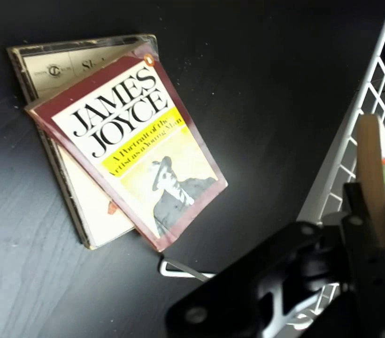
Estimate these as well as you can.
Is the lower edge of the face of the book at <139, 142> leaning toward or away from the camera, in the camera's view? away
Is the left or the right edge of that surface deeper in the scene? right
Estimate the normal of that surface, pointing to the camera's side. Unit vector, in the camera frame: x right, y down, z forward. (0.60, 0.23, -0.77)
